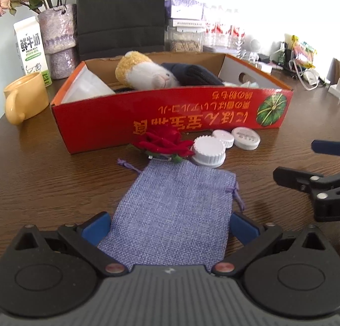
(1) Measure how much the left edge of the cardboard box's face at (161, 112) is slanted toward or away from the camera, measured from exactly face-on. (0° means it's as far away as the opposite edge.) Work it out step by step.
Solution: Normal (right, down, forward): [0.24, 0.72, -0.65]
Result: Toward by 14°.
